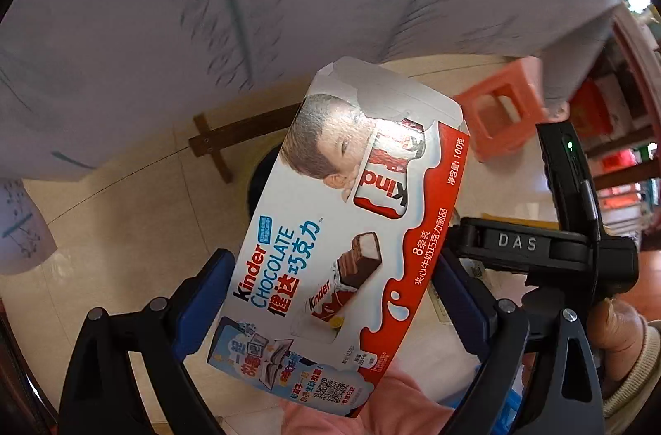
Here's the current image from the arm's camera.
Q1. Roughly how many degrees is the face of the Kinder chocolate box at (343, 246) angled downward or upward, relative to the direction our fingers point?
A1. upward by 25°

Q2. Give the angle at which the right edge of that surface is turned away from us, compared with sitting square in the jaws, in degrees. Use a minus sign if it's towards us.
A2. -1

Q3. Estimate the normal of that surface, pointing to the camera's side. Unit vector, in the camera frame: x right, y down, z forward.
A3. [0.01, -0.04, -1.00]

